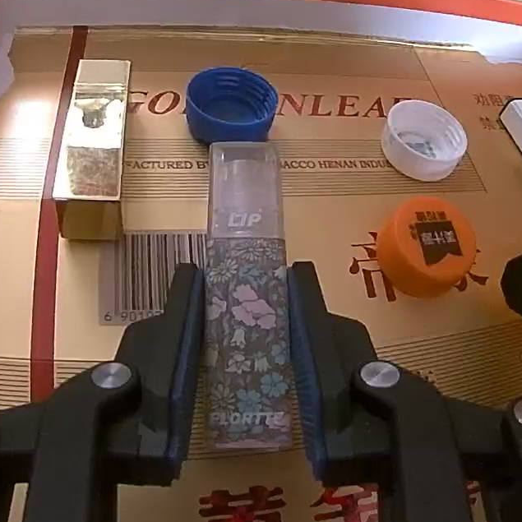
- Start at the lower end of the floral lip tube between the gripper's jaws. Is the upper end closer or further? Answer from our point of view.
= further
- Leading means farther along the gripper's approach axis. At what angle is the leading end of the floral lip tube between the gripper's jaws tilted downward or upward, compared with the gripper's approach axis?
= 38° up
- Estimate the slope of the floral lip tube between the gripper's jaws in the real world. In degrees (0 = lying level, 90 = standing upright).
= 3°
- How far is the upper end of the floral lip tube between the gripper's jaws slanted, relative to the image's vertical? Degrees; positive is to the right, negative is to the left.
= -1
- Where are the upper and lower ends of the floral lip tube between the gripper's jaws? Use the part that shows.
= (245, 142) and (249, 449)
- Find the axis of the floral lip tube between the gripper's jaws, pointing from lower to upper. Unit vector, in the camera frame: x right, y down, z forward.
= [-0.03, -0.91, 0.41]
